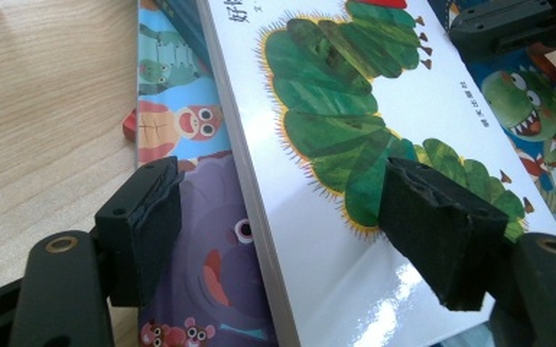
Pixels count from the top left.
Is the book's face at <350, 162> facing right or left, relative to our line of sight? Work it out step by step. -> Normal (right, down, forward): (0.35, -0.36, -0.86)
Result: right
